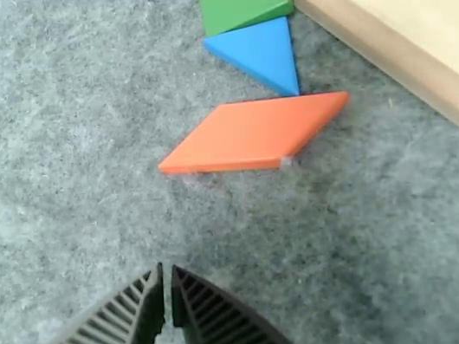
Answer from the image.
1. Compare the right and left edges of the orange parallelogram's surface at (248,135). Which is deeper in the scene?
left
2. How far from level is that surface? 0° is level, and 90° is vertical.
15°
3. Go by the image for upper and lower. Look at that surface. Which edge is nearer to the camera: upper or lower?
lower
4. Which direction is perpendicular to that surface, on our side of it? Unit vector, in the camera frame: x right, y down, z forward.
[-0.28, -0.43, -0.86]
